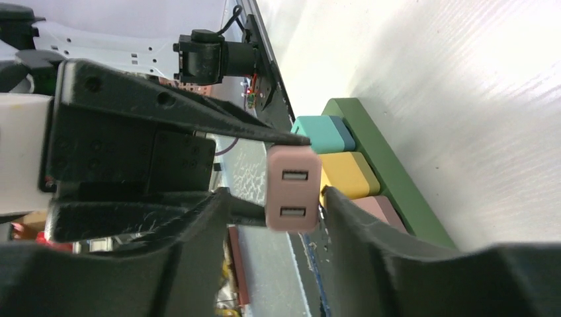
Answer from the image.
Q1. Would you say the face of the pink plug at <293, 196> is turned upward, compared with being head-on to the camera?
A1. No.

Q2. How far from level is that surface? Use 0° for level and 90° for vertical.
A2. 67°.

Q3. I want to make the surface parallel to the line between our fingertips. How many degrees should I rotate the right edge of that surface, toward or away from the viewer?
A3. Turn it 1° toward the viewer.

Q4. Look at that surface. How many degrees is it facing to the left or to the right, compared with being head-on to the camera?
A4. 4° to the right.

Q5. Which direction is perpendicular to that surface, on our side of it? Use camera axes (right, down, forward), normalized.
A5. [0.02, 0.16, -0.99]

